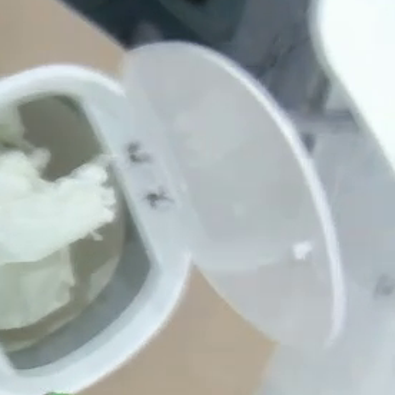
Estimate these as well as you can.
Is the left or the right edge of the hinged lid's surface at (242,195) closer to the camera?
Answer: the right edge
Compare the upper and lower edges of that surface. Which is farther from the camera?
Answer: the lower edge
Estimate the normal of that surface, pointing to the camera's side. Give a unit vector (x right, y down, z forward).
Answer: (-0.81, 0.45, -0.37)
